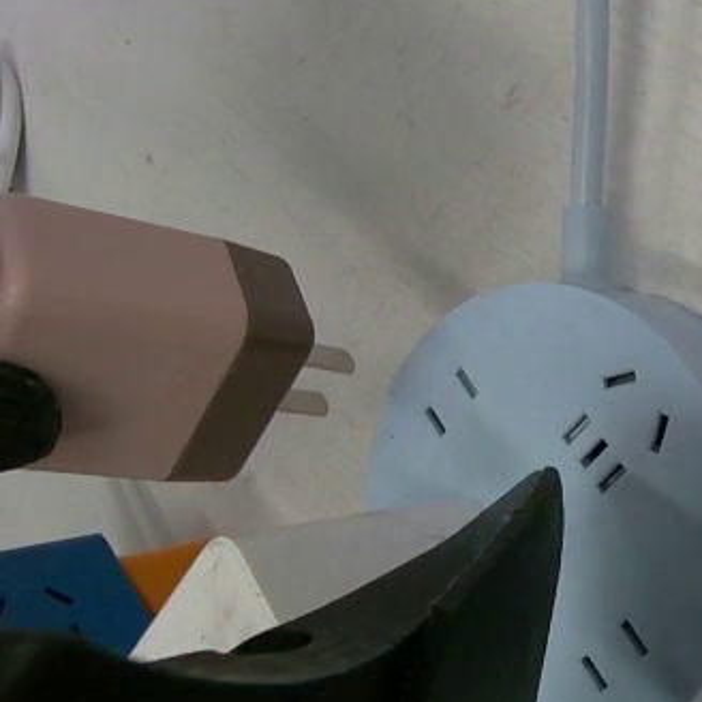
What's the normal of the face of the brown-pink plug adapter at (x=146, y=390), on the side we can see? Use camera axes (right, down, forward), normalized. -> [0.26, 0.62, -0.74]
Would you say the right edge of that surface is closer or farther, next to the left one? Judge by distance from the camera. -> farther
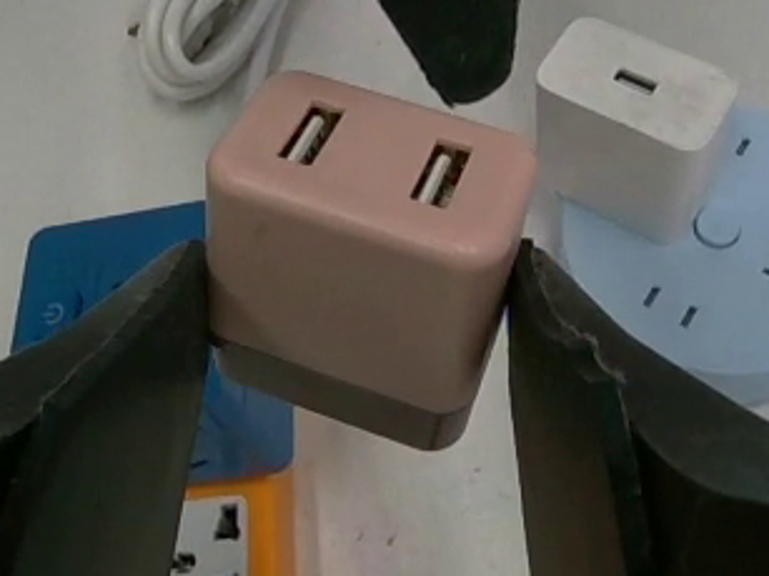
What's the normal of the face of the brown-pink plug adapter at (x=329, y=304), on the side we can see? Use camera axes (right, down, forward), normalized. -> [-0.30, 0.66, -0.68]
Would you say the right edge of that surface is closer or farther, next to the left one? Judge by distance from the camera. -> closer
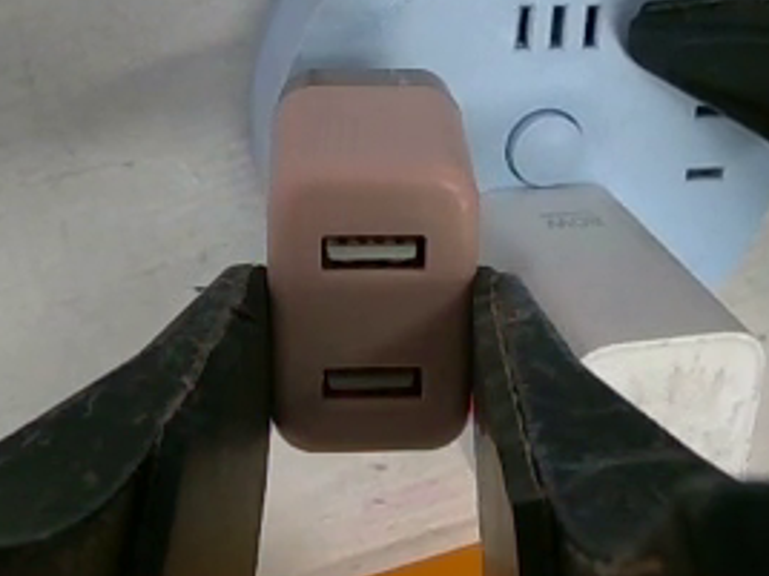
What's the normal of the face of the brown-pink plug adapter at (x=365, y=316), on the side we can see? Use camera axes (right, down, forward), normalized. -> [0.03, 0.43, -0.90]
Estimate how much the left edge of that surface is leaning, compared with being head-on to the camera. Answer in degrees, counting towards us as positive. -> 1
